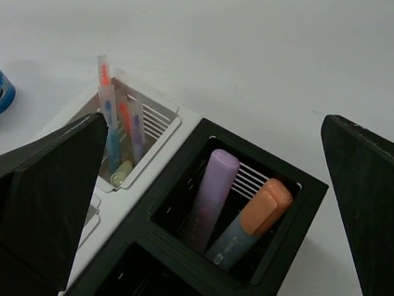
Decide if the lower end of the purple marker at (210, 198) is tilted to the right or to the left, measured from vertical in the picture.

left

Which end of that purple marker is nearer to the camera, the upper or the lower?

the upper end

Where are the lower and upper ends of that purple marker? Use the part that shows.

(189, 248) and (229, 152)

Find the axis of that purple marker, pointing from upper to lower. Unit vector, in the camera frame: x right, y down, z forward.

x=-0.28, y=0.76, z=0.59

